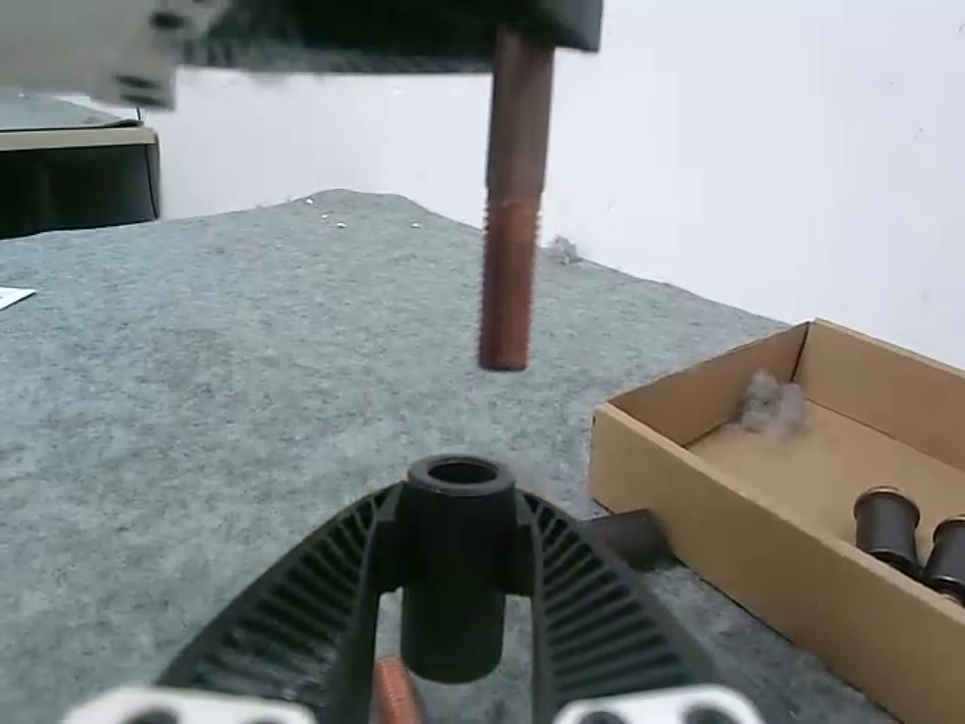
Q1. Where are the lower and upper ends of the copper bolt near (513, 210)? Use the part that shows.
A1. (500, 370) and (528, 30)

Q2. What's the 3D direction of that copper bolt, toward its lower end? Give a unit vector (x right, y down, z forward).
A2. x=-0.07, y=0.97, z=0.22

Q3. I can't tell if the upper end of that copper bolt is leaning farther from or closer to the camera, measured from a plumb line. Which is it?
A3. farther

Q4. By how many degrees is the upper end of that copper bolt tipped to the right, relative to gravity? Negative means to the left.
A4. 2

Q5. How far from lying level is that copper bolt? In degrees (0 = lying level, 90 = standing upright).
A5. 77 degrees

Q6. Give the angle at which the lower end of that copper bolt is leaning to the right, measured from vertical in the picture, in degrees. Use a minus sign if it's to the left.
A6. -5

